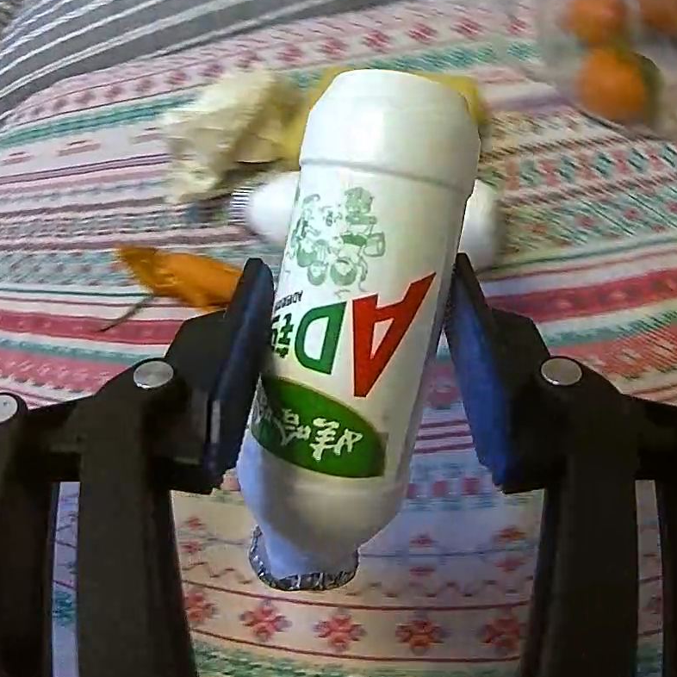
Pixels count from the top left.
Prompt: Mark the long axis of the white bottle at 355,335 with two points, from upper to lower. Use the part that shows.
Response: 399,72 and 306,591

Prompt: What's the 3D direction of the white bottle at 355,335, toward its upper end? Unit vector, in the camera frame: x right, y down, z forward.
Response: [0.17, -0.97, -0.20]

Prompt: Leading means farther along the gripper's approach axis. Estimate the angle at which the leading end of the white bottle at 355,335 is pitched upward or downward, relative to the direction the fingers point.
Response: Up by 66°.

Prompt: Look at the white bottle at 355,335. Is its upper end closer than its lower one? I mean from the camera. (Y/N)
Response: Y

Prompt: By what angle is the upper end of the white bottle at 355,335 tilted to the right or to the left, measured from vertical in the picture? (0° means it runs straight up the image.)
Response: Right by 10°.

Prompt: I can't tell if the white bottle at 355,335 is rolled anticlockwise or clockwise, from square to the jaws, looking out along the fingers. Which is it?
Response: Clockwise.

